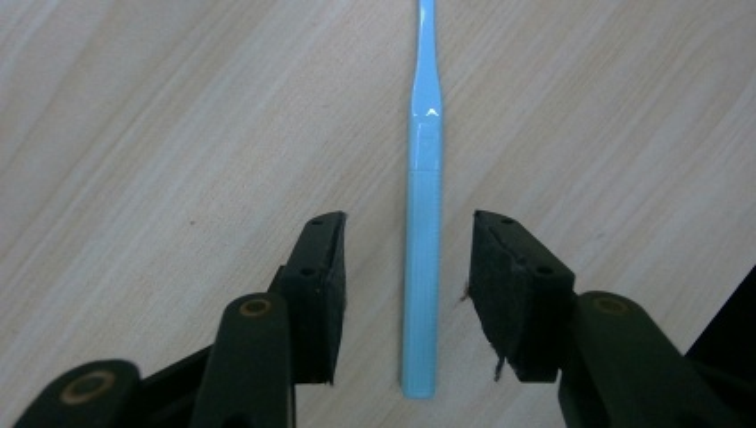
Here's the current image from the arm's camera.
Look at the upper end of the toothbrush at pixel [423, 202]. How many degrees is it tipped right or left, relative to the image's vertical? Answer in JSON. {"direction": "right", "degrees": 1}
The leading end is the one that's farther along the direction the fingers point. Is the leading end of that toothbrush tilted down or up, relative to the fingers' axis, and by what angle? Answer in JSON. {"direction": "up", "degrees": 73}
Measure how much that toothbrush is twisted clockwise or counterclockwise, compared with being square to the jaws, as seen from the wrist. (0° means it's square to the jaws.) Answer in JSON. {"direction": "clockwise", "degrees": 1}
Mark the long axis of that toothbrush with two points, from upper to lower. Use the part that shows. [427, 0] and [419, 398]
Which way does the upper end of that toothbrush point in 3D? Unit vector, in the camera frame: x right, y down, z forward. [0.02, -1.00, -0.01]
